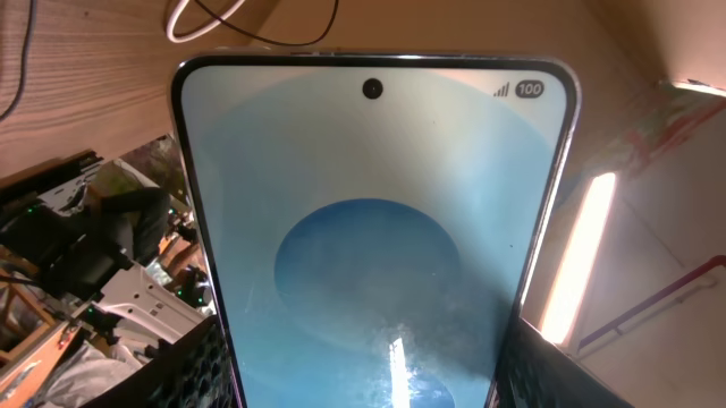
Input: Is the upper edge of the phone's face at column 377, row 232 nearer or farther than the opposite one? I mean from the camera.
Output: Nearer.
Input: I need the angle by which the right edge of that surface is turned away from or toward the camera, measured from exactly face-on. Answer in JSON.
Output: {"direction": "none", "degrees": 0}
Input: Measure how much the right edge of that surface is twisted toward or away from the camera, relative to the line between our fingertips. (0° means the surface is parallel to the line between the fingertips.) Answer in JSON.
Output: {"direction": "toward", "degrees": 1}
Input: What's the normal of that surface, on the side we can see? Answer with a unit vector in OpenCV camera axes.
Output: [-0.03, 0.42, -0.91]
